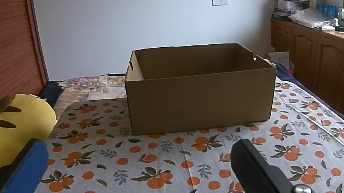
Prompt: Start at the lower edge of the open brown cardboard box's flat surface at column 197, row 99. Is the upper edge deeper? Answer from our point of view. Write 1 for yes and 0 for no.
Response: 0

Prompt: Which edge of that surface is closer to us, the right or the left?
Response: Left

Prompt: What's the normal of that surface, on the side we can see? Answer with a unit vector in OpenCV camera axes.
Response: x=0.11, y=0.46, z=-0.88

